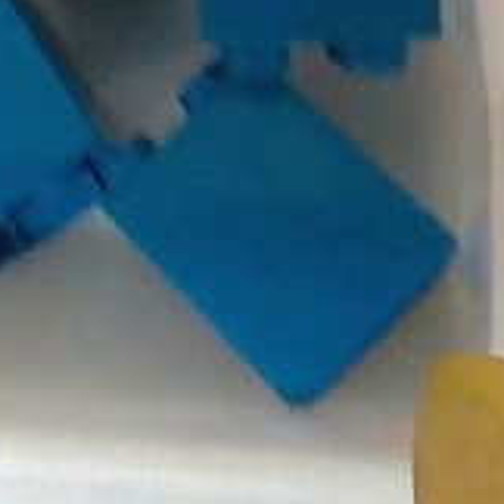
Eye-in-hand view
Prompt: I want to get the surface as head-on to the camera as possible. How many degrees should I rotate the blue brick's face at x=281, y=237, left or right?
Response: turn it right by 5°

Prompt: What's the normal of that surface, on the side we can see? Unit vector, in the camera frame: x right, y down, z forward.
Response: (-0.11, -0.08, -0.99)

